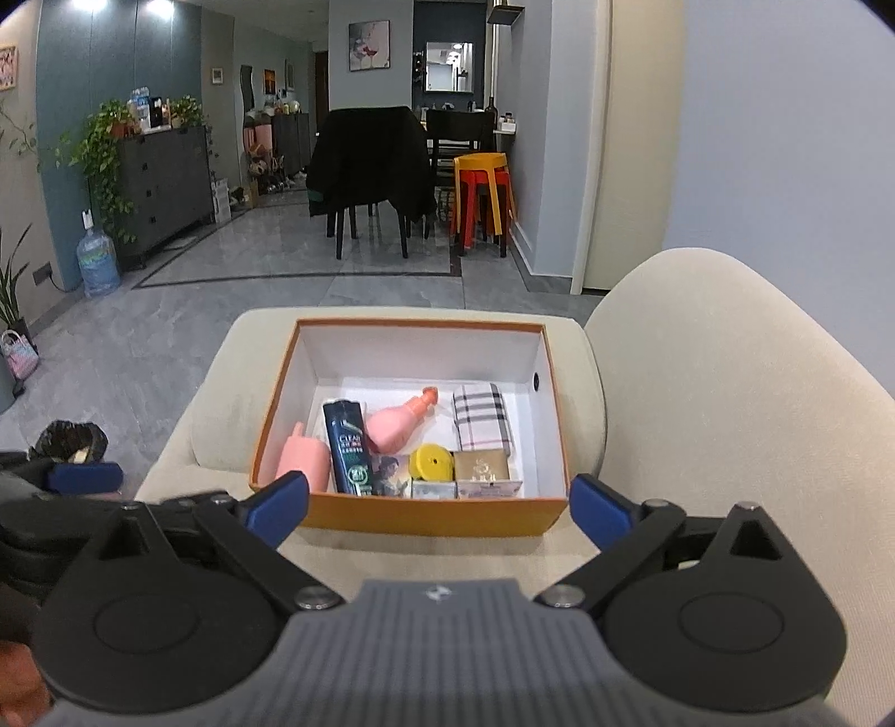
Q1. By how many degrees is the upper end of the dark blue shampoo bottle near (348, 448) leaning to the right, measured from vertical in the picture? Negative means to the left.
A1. -9

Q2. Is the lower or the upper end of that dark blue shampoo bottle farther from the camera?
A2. upper

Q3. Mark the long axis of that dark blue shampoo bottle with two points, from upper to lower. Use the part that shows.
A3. (341, 399) and (356, 497)

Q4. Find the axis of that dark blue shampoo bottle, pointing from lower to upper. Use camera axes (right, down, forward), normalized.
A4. [-0.26, -0.77, 0.59]

